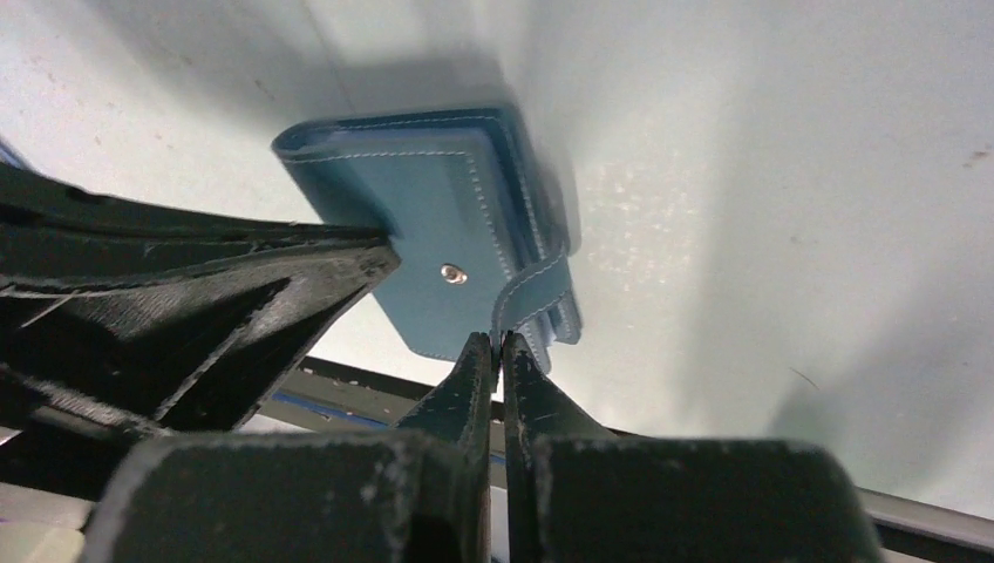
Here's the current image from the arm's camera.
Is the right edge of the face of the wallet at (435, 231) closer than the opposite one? Yep.
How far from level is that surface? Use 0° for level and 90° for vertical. 3 degrees.
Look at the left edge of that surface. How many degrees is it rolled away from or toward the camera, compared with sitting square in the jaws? Away from the camera by 20 degrees.
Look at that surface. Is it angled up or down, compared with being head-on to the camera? Down.
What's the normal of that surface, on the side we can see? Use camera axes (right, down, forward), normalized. (-0.35, 0.71, -0.61)
